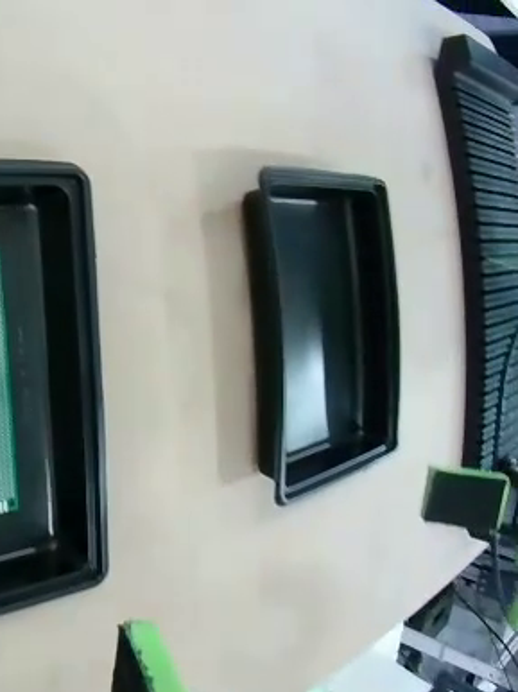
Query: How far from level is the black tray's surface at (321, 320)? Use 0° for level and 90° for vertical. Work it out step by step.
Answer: Normal (right, down, forward): [0.74, 0.07, -0.67]
Up: [0.75, 0.07, -0.66]
Result: 1°
